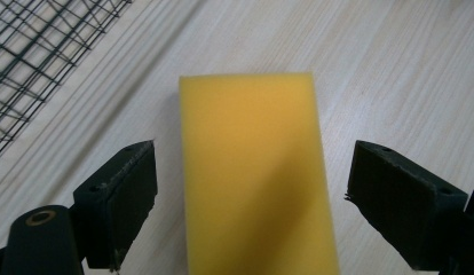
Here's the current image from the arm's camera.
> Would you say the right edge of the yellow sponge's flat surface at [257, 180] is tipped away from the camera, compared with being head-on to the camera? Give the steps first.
Normal (right, down, forward): (0.12, -0.16, -0.98)
Result: yes
